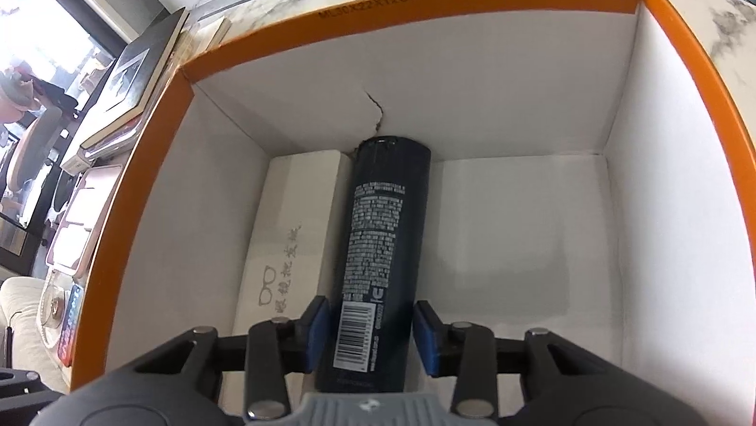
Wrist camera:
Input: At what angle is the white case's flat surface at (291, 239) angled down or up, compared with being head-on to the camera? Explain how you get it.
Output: Normal (right, down, forward): (-0.34, -0.40, -0.85)
Result: up by 23°
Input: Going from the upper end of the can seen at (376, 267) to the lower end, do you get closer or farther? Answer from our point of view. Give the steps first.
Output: Ends: lower (358, 398); upper (393, 135)
Axis, upper to lower (right, down, forward): (-0.12, 0.91, -0.40)
Result: closer
